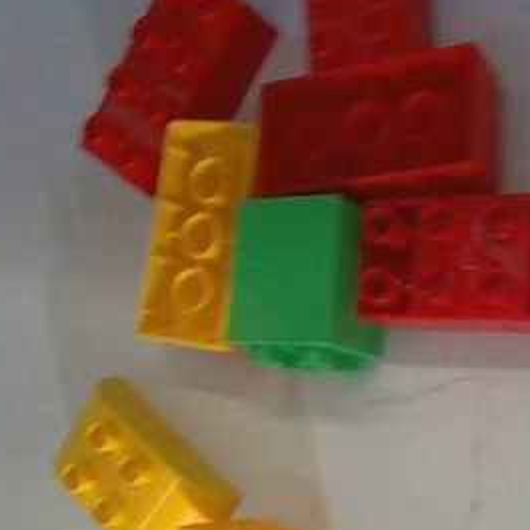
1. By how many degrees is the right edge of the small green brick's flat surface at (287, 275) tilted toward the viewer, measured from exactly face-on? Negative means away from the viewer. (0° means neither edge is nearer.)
32
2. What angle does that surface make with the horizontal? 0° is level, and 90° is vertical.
2°
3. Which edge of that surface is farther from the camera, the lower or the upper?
Upper
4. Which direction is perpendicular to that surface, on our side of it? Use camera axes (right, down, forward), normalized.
x=-0.54, y=-0.23, z=-0.81
